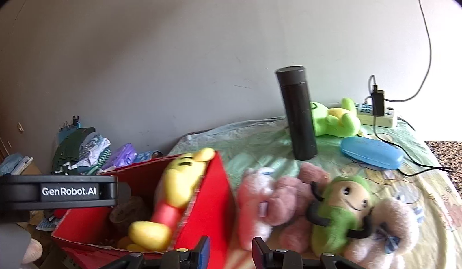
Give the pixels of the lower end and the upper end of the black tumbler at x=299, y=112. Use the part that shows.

x=305, y=160 and x=290, y=66

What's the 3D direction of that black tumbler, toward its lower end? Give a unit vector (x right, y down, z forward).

[0.28, 0.87, 0.40]

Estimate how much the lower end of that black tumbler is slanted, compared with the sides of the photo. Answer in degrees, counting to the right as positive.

9

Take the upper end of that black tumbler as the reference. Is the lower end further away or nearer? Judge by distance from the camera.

Further away.

